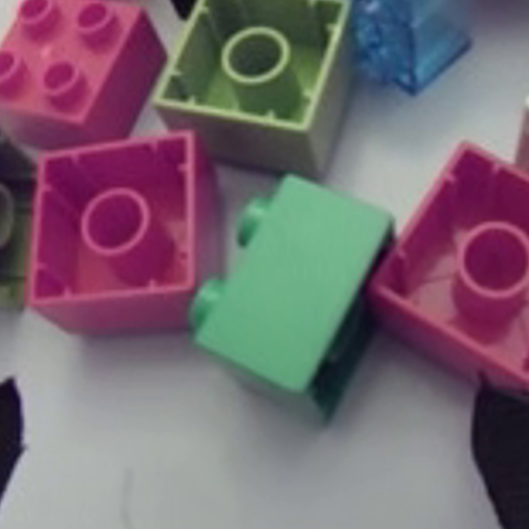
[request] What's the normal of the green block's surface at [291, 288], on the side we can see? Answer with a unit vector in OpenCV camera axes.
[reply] x=-0.18, y=-0.35, z=-0.92
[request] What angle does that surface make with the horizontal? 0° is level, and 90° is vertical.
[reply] 1°
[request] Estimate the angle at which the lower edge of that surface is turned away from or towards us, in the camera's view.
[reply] 19° towards
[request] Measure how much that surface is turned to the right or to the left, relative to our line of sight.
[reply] 9° left
